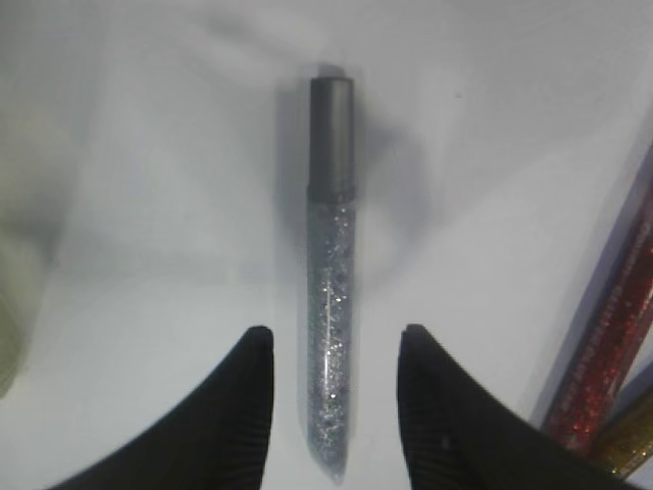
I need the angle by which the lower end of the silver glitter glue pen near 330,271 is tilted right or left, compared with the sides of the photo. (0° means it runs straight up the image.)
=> 1° left
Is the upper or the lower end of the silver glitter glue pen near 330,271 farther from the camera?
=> lower
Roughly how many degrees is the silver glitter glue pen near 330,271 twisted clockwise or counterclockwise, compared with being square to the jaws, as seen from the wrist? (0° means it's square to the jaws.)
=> 0°
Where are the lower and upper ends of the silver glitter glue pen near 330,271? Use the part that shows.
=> 326,482 and 333,76
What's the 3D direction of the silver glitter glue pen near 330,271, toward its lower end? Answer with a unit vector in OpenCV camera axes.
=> x=-0.01, y=0.92, z=0.39
